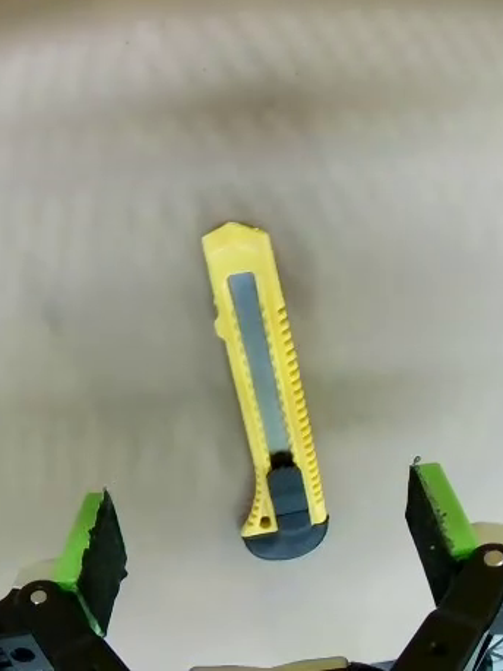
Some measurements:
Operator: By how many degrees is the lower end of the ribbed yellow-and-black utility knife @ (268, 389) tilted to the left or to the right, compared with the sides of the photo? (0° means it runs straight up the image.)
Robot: 10 deg right
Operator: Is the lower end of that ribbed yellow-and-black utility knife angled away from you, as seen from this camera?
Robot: Yes
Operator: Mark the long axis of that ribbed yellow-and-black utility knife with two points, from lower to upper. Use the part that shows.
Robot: (296, 558) and (237, 221)
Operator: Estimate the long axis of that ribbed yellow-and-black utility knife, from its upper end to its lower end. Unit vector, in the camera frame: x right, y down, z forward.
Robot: x=0.17, y=0.93, z=0.33
